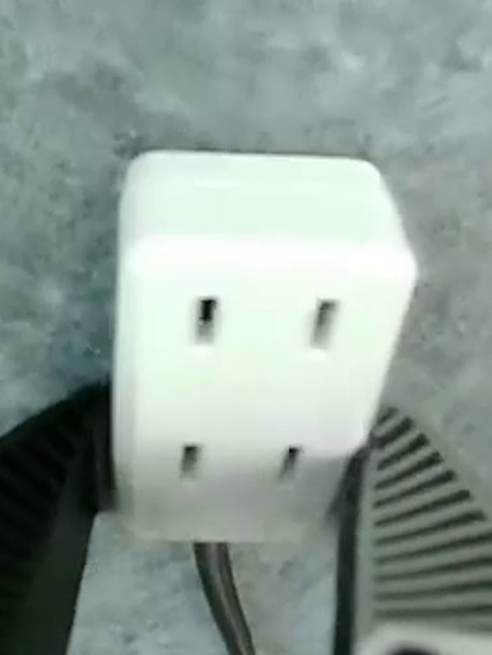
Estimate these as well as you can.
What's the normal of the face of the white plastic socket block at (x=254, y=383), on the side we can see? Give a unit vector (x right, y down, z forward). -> [0.06, 0.68, -0.73]
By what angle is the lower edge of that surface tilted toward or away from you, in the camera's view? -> 47 degrees away
